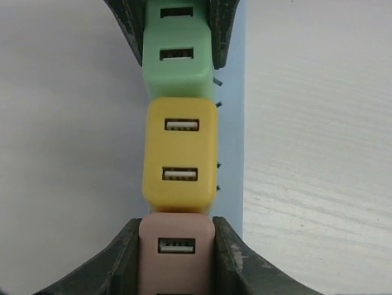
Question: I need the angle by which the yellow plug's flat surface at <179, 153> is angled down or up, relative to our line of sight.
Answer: up by 16°

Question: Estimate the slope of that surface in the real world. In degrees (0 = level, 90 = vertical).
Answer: 4°

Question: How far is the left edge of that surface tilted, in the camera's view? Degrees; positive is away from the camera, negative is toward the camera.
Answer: 3

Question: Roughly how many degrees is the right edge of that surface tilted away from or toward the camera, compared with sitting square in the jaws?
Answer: toward by 2°

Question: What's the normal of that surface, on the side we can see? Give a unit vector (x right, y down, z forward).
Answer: x=-0.01, y=-0.28, z=-0.96

